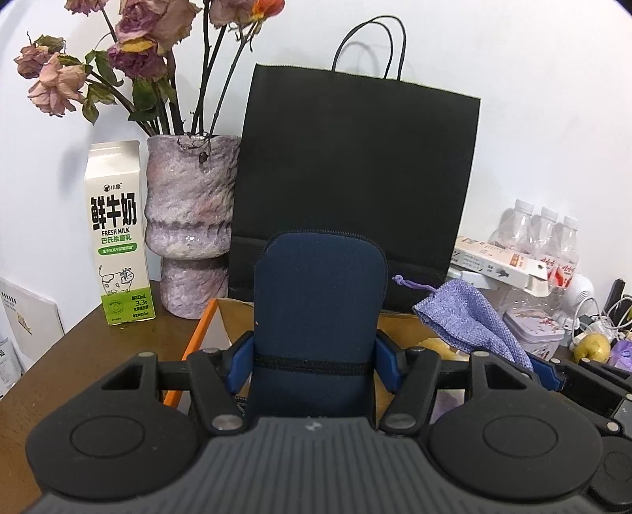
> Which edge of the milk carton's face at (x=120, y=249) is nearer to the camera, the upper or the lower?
upper
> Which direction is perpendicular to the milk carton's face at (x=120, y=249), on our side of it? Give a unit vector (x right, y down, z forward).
(0.56, 0.34, -0.76)
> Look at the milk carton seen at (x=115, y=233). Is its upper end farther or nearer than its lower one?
nearer
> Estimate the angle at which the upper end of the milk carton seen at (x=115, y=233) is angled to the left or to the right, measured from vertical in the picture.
7 degrees left
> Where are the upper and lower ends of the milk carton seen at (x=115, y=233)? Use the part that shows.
(x=110, y=142) and (x=133, y=323)
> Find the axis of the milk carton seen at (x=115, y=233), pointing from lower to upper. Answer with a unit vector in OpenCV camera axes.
(0.06, -0.94, -0.35)
